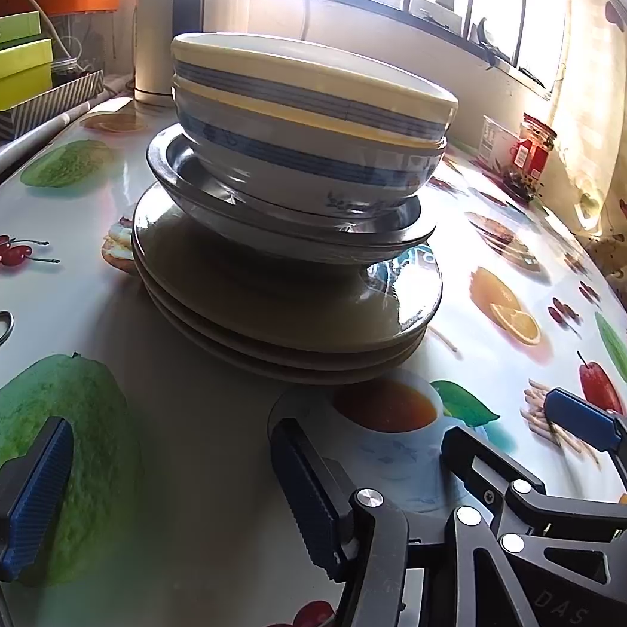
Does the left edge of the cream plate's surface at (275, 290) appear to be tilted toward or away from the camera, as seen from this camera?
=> Toward the camera
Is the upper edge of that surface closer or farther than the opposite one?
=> Farther
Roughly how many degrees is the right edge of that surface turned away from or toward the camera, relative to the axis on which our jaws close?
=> 0 degrees
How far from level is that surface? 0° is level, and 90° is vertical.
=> 1 degree
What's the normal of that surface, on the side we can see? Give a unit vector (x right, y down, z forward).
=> [0.30, -0.68, -0.66]
